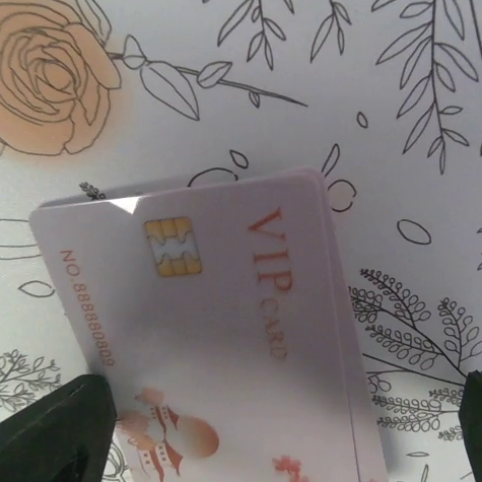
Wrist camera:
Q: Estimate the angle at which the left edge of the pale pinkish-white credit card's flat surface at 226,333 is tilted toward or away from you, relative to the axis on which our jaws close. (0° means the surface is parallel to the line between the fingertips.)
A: 2° toward
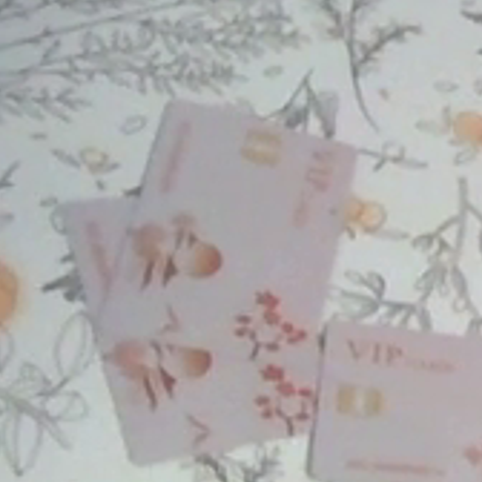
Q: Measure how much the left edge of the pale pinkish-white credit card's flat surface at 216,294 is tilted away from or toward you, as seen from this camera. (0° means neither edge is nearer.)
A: 6° toward
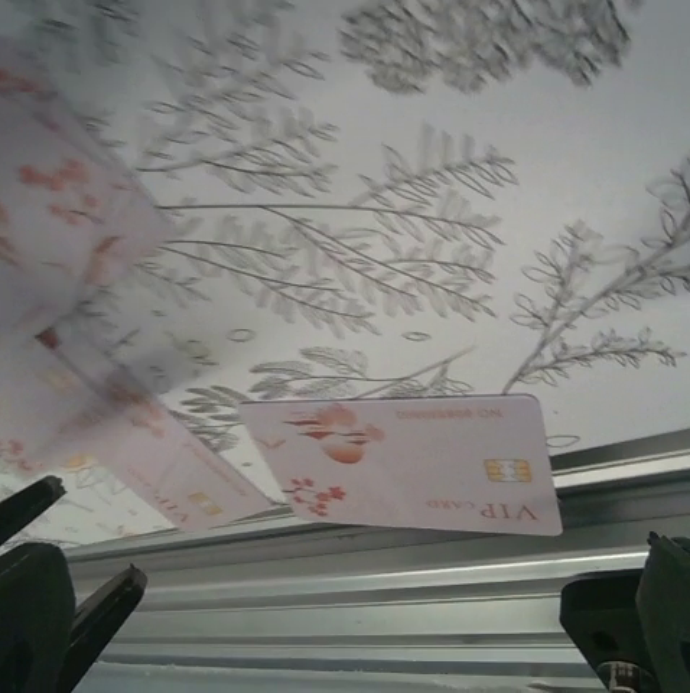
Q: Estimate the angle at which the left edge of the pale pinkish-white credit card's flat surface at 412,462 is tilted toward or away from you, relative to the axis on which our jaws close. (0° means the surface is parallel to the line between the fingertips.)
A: 16° away
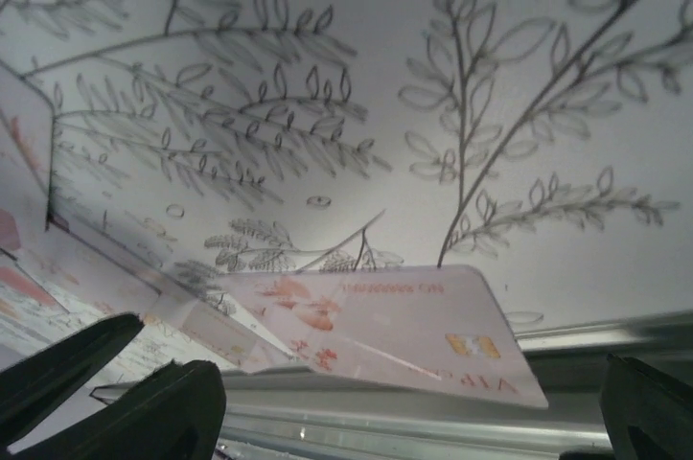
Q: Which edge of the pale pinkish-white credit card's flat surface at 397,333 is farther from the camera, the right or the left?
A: left
